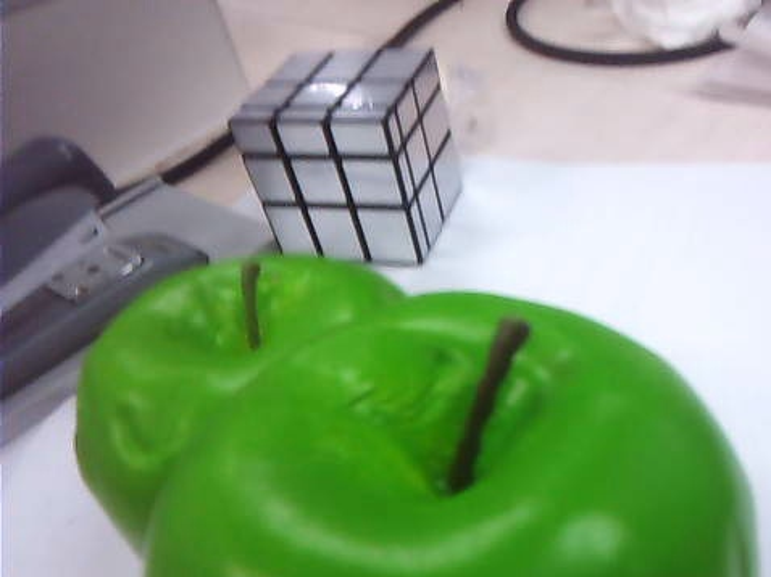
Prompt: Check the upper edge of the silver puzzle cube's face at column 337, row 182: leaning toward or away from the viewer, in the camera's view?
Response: Toward

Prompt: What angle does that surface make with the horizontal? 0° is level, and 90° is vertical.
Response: 89 degrees

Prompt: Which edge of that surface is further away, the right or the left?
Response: Left

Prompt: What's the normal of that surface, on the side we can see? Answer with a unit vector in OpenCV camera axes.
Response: (-0.31, 0.61, -0.73)

